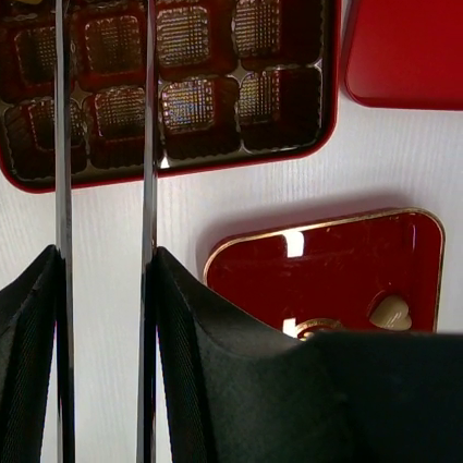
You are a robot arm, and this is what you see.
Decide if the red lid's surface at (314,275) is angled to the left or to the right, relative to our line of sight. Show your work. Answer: Normal (right, down, forward): (0.23, 0.43, -0.87)
Result: Right.
